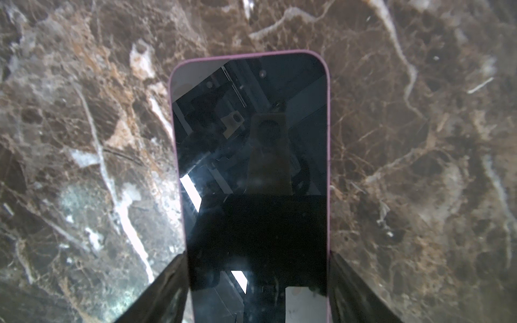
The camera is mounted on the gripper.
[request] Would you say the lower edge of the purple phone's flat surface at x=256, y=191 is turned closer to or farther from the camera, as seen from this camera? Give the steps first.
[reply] Normal (right, down, forward): (-0.02, 0.11, -0.99)
Result: farther
